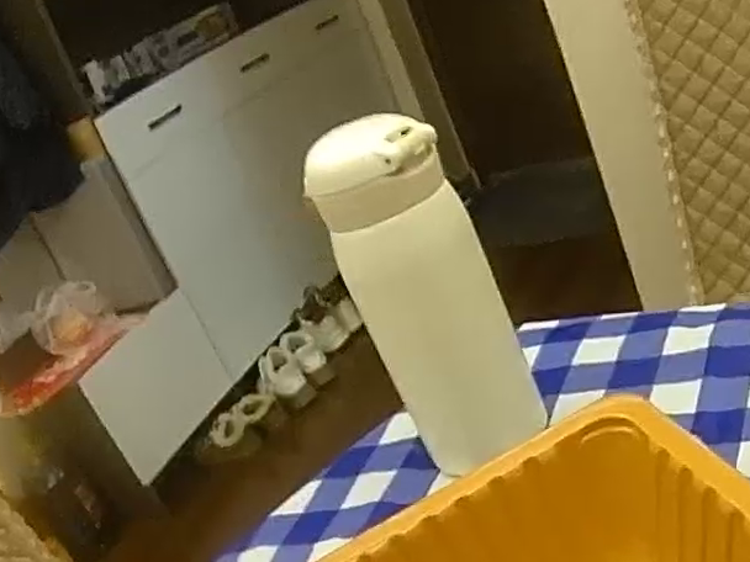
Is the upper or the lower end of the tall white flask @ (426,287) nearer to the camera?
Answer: the upper end
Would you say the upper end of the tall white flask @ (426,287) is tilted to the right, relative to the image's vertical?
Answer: no
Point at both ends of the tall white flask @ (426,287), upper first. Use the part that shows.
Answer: (356,119) and (498,457)
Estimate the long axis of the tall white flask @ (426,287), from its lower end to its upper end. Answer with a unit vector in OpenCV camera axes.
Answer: [-0.39, -0.85, -0.35]
